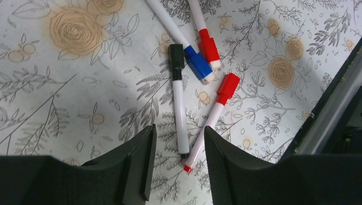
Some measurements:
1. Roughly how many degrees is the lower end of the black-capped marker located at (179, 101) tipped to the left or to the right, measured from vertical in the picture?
Right by 5°
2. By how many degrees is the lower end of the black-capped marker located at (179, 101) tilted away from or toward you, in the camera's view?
Toward by 2°
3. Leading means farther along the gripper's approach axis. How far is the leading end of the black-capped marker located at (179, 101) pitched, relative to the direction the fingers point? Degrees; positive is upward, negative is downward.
40
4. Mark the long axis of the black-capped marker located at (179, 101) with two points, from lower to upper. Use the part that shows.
(184, 158) and (174, 44)
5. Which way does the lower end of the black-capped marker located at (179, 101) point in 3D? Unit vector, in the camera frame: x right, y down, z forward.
[0.09, 1.00, -0.02]
